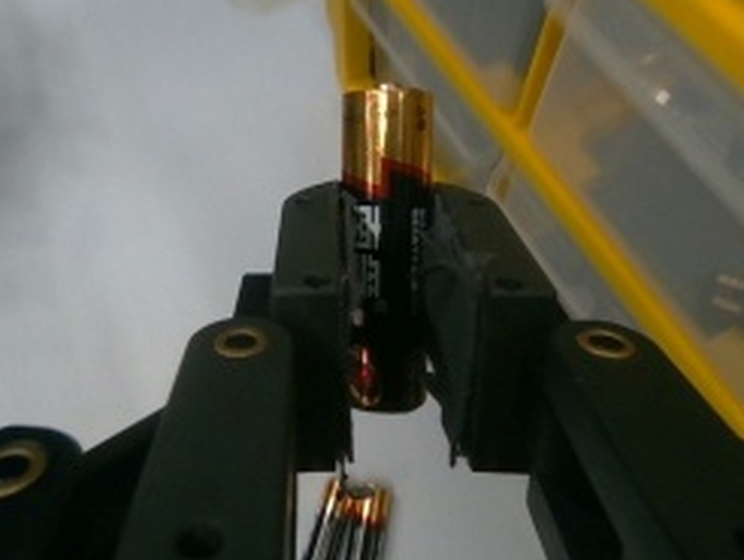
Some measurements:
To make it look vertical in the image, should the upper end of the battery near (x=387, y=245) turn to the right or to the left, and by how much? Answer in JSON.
{"turn": "none", "degrees": 0}

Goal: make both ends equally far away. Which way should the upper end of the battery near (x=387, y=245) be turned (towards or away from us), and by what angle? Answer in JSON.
{"turn": "away", "degrees": 11}

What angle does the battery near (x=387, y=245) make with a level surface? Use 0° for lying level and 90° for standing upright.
37 deg.

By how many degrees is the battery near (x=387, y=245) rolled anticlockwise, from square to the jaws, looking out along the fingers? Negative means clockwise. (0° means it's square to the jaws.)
2

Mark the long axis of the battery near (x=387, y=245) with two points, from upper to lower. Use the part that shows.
(x=386, y=86) and (x=388, y=409)

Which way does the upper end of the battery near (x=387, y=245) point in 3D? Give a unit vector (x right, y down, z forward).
[-0.01, -0.97, -0.24]

